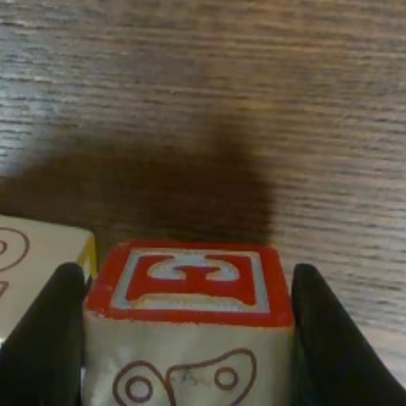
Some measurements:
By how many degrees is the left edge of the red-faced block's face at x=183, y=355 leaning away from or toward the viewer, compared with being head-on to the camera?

away by 6°

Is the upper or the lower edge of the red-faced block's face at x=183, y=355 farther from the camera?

lower

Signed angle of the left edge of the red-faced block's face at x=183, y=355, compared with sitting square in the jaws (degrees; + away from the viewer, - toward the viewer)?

4

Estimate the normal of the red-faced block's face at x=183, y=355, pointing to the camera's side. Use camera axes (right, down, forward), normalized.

(-0.06, 0.33, -0.94)

